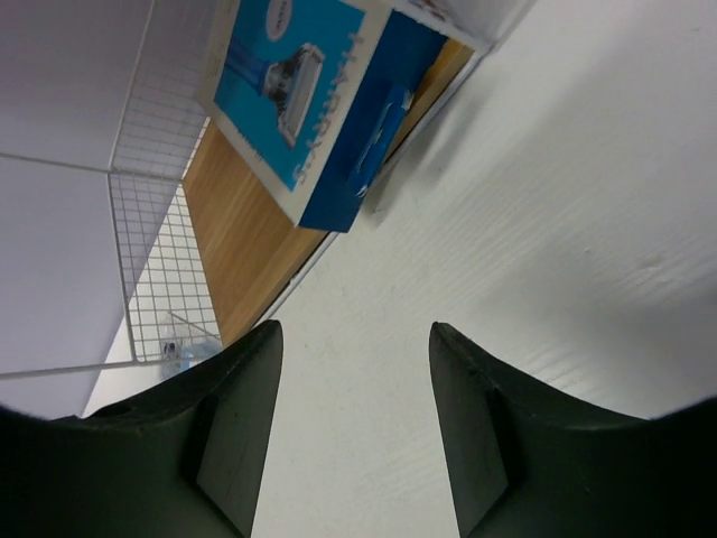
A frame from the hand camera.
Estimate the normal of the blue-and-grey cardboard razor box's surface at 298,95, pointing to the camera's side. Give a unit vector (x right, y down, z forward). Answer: x=-0.75, y=-0.03, z=-0.66
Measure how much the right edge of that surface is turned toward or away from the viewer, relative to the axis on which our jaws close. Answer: toward by 49 degrees
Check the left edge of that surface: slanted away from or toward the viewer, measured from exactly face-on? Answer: away
